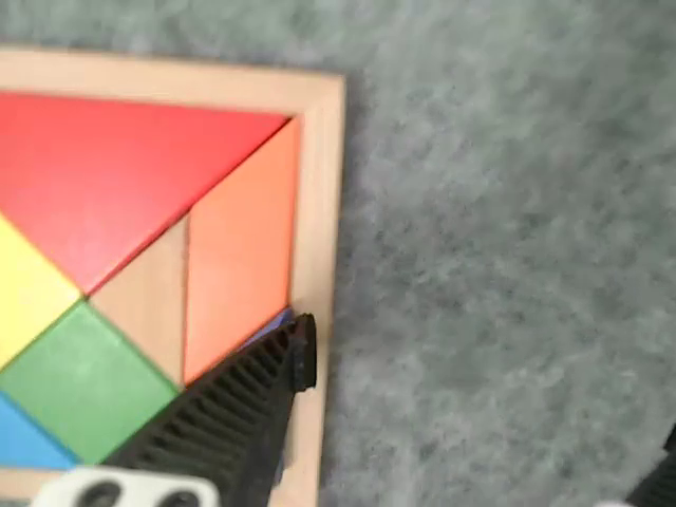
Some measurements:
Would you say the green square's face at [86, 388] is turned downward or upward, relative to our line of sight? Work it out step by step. Normal (right, down, forward): [-0.02, 0.17, -0.99]
Result: downward
